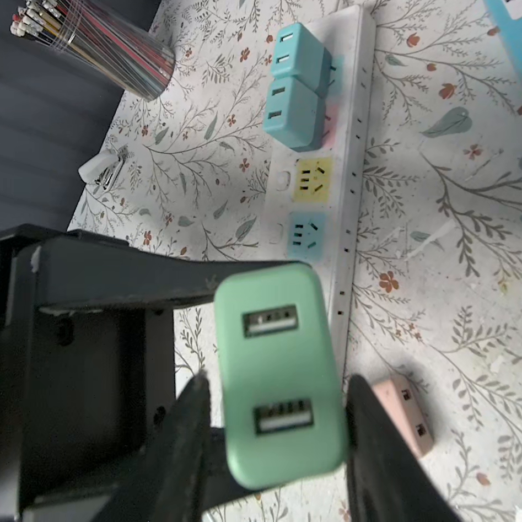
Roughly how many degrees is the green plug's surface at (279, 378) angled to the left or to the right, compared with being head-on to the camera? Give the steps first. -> Normal (right, down, forward): (-0.07, -0.12, -0.99)
Result: 1° left
